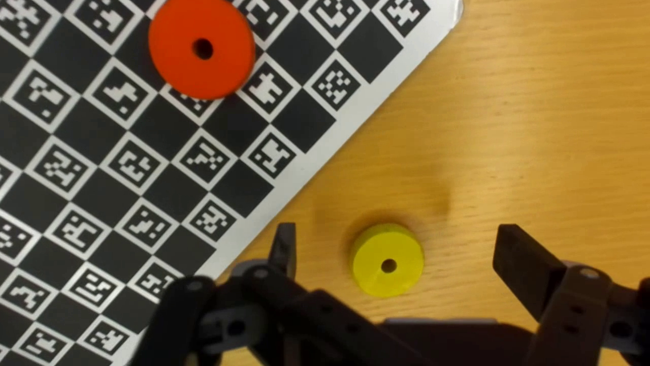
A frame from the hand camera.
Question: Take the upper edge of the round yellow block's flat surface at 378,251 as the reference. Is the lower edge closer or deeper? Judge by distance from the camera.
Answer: deeper

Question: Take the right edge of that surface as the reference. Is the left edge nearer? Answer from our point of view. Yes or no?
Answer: yes

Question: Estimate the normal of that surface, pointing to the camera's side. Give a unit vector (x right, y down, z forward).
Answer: (0.08, 0.27, -0.96)

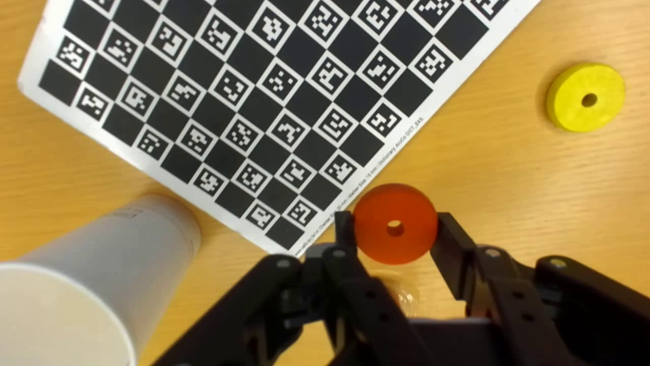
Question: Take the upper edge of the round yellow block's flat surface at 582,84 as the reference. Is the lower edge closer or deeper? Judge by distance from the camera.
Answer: deeper

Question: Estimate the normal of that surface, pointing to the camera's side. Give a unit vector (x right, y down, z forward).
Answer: (-0.11, 0.37, -0.92)

